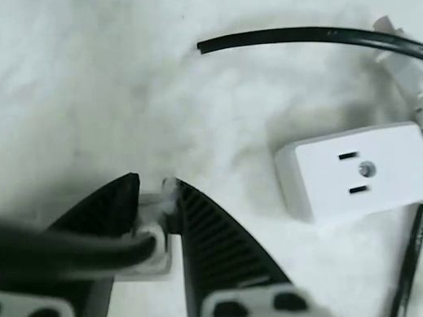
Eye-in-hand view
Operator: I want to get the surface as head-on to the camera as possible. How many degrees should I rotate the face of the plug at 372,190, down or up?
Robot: 0°.
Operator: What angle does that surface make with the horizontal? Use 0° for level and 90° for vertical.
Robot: 5°.
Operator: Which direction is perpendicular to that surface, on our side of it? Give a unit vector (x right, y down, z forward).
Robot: (0.06, -0.07, -1.00)
